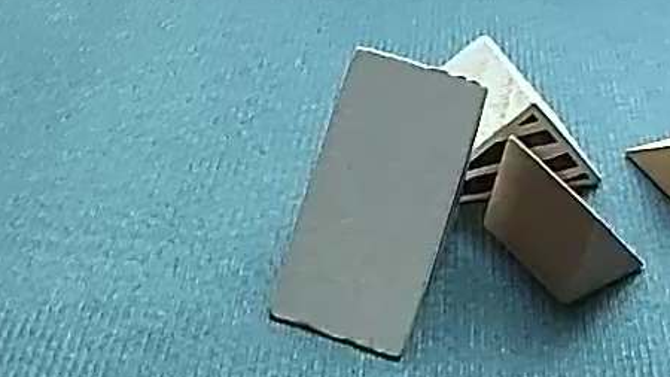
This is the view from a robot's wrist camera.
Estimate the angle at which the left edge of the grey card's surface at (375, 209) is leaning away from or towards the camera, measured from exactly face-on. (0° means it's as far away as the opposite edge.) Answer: 5 deg away from the camera
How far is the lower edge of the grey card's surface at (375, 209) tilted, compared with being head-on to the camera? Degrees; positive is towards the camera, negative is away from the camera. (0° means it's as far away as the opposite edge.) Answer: 5
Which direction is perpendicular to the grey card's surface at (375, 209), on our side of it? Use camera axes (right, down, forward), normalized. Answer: x=-0.13, y=-0.10, z=-0.99
